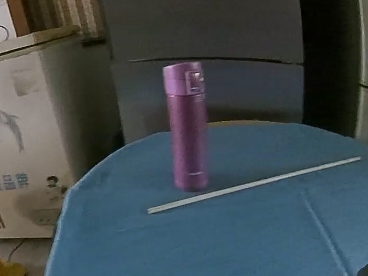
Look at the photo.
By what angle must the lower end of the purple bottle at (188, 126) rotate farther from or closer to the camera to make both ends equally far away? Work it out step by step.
Ends: lower (191, 191); upper (181, 62)
Axis, upper to lower (right, down, forward): x=0.05, y=0.92, z=0.40
Result: turn it closer to the camera by 22 degrees
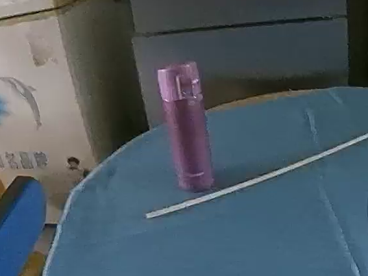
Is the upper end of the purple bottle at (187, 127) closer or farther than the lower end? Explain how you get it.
Ends: upper (177, 63); lower (197, 191)
Axis, lower to upper (right, down, forward): x=-0.14, y=-0.86, z=-0.50
Result: closer
